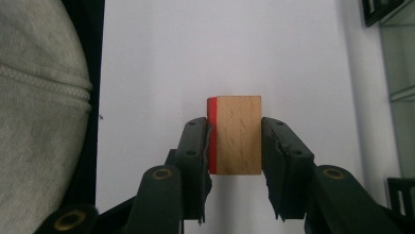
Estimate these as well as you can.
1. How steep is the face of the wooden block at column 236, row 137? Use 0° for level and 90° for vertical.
9°.
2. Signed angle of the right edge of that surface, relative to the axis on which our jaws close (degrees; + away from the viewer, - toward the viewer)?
0
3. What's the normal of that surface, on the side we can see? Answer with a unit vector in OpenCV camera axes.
x=-0.02, y=0.00, z=-1.00
